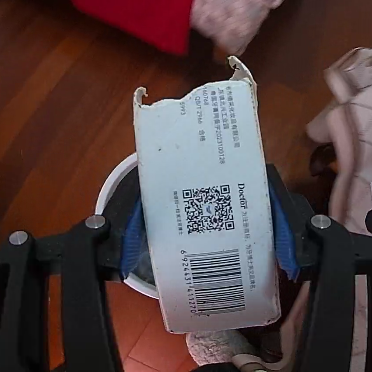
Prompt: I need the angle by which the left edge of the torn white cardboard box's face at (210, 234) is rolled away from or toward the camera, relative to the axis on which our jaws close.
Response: 1 degree away

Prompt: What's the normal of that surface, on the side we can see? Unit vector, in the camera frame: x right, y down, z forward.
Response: [-0.08, 0.05, -1.00]

